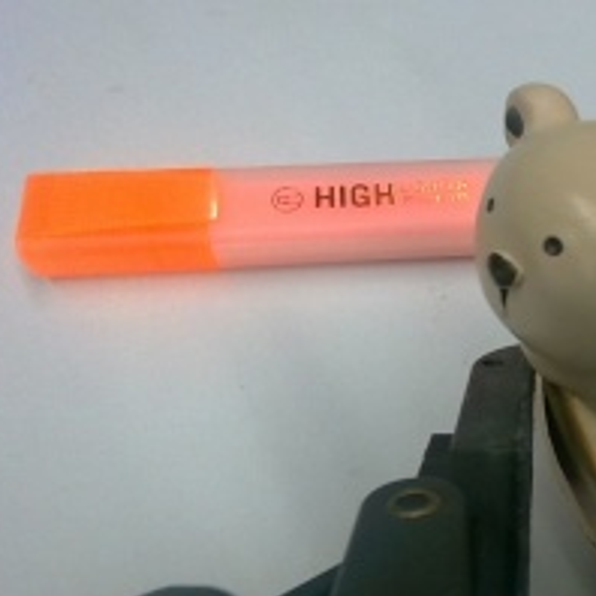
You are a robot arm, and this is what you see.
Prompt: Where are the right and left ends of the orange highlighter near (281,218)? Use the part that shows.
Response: (495,211) and (13,226)

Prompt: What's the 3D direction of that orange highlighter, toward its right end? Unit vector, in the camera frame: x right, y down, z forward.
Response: [0.99, -0.07, -0.14]

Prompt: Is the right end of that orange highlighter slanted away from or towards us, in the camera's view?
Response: Towards us.

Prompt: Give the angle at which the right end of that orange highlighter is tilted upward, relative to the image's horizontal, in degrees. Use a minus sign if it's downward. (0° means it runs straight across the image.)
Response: 2

